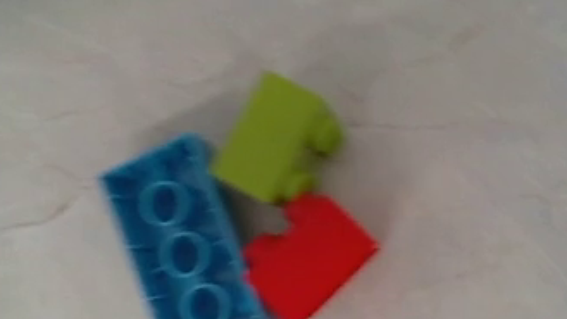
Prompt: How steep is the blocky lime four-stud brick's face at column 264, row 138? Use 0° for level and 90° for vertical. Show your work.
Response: Normal (right, down, forward): x=-0.20, y=-0.15, z=-0.97
Up: x=-0.20, y=-0.13, z=-0.97
Result: 1 deg

